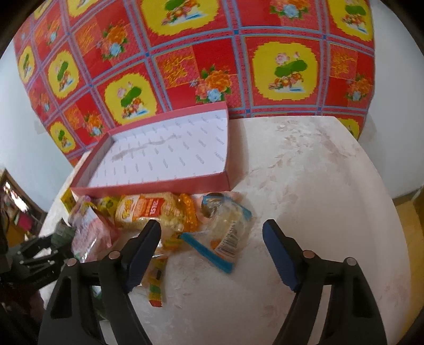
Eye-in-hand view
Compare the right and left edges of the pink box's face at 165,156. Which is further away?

left

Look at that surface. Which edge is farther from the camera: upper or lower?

upper

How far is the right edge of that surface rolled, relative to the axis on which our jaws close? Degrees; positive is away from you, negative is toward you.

-12

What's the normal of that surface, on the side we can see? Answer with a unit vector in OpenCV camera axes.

(-0.20, -0.66, -0.72)

